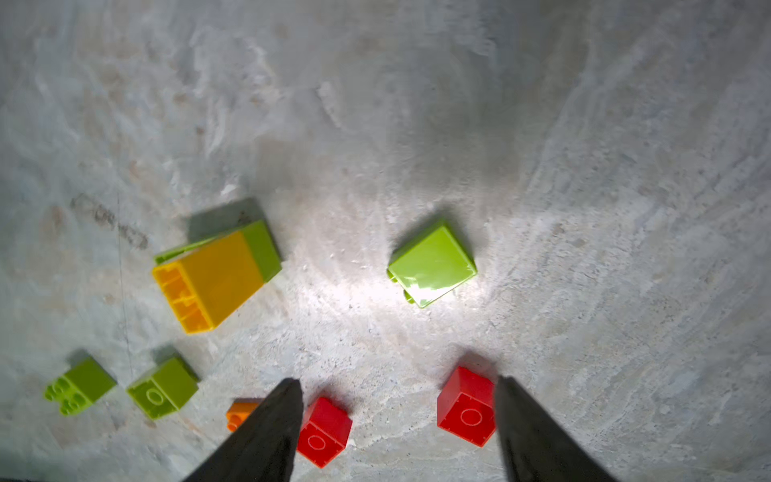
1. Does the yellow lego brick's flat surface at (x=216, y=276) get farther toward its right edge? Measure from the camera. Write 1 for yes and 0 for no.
1
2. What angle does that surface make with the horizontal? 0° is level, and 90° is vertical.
81°
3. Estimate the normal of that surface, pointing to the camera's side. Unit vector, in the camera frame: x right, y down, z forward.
(0.90, -0.23, -0.37)
